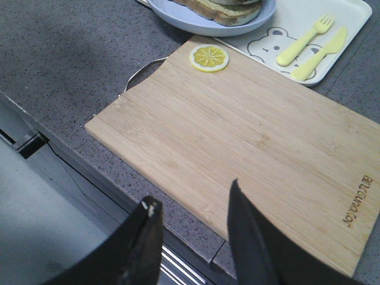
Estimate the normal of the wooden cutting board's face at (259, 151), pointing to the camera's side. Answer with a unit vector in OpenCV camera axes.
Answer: [0.03, -0.53, -0.85]
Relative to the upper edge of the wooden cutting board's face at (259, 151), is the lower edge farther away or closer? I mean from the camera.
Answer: closer
